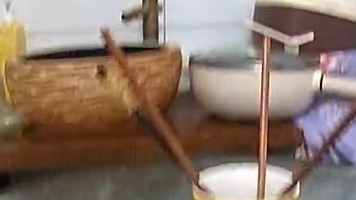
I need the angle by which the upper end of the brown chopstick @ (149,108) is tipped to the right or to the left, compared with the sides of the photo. 32° left
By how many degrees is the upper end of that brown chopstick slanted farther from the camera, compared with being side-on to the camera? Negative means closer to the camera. -2
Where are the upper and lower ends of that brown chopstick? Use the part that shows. (101,29) and (198,186)
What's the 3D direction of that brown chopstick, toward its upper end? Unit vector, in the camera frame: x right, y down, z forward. x=-0.52, y=-0.85, z=-0.05
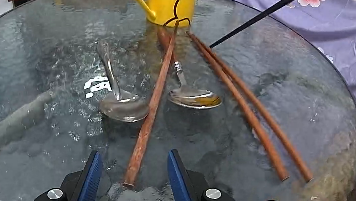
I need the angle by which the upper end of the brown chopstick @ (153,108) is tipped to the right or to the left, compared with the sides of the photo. 17° right
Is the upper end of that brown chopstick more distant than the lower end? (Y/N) Y
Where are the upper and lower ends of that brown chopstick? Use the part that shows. (176,28) and (127,187)
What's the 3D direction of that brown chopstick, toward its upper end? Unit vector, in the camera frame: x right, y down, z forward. x=0.12, y=-0.65, z=0.75
